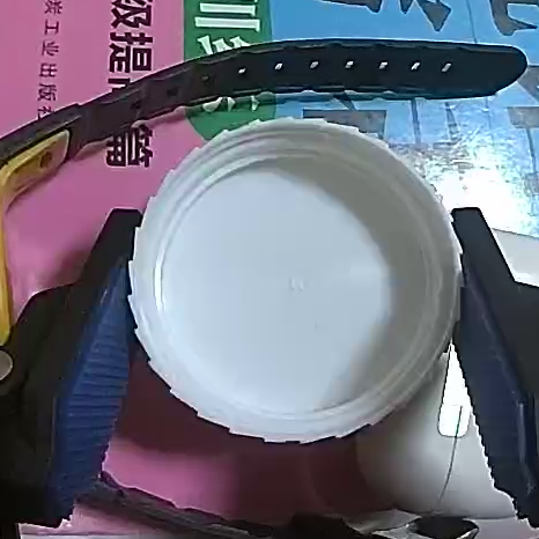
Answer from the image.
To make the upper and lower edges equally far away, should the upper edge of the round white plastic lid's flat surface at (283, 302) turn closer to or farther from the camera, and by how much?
turn it 10° closer to the camera
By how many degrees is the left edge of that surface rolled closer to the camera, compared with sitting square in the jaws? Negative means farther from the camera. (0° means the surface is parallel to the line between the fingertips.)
7
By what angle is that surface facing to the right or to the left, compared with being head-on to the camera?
6° to the right
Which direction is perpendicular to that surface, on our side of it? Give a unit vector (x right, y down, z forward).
[0.09, -0.21, -0.97]
